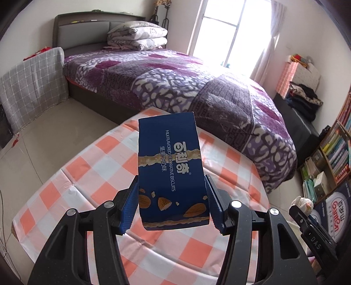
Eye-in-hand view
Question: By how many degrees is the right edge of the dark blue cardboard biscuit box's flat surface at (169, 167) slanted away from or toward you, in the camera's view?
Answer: toward by 4 deg

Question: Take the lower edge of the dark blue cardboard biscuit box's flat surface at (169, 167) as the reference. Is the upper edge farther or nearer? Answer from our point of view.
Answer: farther

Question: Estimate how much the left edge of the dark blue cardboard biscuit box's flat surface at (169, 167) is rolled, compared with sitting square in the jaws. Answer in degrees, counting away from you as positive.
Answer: 3

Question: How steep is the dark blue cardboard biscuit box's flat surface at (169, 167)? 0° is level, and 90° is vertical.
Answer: 24 deg

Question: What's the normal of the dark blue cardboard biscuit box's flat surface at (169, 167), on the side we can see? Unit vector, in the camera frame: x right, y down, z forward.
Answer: x=-0.02, y=-0.41, z=-0.91

